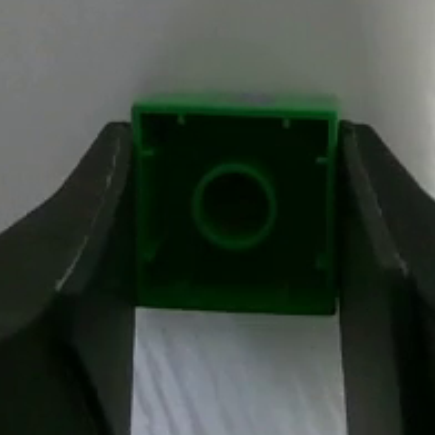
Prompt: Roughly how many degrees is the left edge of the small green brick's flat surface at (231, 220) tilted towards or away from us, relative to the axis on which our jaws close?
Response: 1° away.

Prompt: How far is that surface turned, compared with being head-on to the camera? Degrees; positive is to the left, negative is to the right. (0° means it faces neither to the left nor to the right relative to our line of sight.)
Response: 2

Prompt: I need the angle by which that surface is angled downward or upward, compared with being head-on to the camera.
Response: 12° down.

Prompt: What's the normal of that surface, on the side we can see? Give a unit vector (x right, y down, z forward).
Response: x=-0.06, y=0.20, z=-0.98

